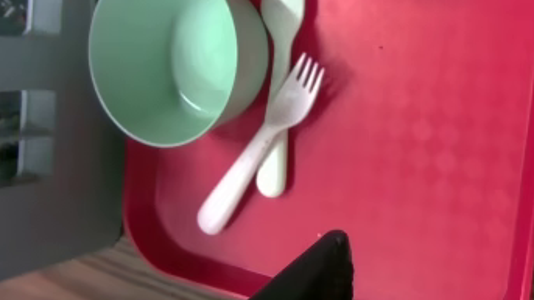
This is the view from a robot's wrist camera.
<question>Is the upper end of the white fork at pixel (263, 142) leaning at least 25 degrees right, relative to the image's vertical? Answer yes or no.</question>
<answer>yes</answer>
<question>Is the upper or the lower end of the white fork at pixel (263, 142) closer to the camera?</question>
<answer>upper</answer>
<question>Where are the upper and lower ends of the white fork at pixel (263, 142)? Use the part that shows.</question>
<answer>(319, 63) and (201, 230)</answer>
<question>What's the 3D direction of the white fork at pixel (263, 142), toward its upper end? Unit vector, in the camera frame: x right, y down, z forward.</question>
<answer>[0.47, -0.71, -0.53]</answer>
